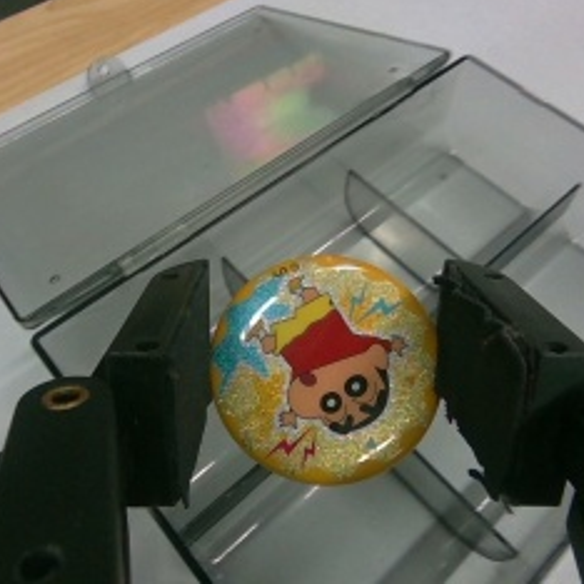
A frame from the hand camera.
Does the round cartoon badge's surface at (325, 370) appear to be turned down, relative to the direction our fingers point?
No
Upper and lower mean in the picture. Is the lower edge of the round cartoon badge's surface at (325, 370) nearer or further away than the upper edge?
Nearer
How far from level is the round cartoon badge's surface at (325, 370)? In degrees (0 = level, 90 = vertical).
7 deg
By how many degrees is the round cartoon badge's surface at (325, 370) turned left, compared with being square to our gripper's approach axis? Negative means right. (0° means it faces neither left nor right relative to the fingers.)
2
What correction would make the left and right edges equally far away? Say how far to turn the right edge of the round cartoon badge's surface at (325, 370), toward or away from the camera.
Turn it toward the camera by 3 deg
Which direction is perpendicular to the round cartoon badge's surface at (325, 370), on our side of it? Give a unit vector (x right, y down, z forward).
[0.00, -0.40, -0.92]
